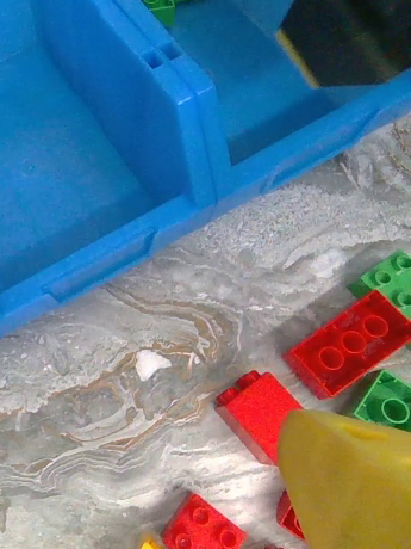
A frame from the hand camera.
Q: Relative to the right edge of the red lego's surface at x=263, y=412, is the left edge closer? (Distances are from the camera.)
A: Yes
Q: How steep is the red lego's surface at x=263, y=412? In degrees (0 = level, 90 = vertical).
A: 1°
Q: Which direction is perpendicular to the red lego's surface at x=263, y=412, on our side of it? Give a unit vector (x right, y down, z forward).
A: [0.17, -0.29, -0.94]
